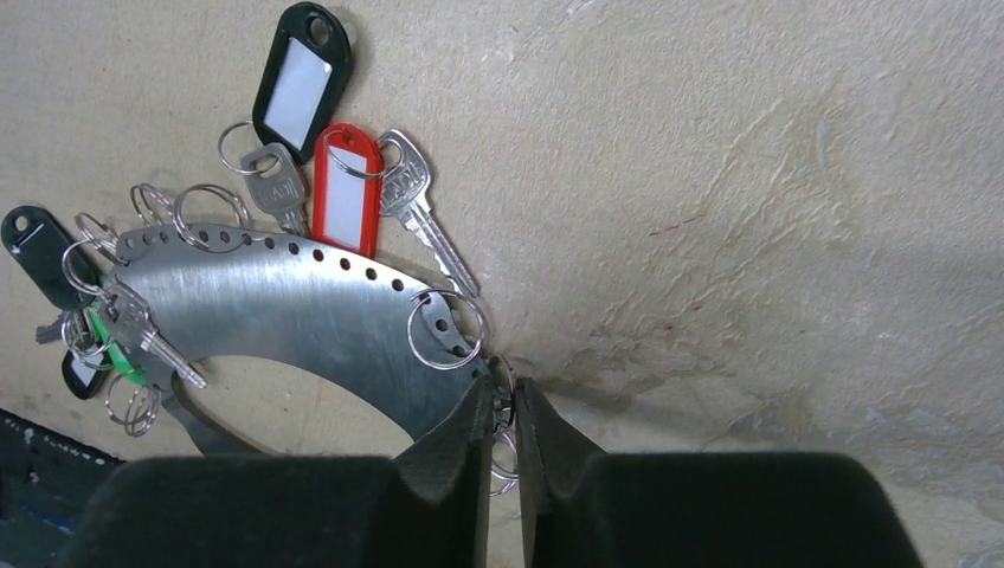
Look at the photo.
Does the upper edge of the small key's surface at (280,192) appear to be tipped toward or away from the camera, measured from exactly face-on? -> toward the camera
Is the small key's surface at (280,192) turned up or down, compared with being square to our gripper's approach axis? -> up
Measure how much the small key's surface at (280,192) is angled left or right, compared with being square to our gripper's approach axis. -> 24 deg left
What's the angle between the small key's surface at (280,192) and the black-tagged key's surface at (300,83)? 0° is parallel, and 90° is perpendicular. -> 3 deg
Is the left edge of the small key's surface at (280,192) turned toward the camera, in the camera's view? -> no
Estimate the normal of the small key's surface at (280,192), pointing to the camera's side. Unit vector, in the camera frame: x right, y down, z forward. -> [-0.39, 0.42, -0.82]
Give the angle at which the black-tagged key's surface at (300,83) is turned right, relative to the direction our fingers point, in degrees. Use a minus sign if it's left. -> -20
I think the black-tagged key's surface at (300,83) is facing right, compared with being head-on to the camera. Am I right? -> no
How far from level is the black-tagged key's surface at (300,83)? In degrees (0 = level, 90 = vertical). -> 7 deg
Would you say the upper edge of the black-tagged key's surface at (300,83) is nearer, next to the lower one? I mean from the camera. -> yes
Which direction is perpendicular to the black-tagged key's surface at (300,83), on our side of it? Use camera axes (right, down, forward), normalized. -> [-0.34, 0.43, -0.83]
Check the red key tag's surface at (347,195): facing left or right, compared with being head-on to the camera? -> left
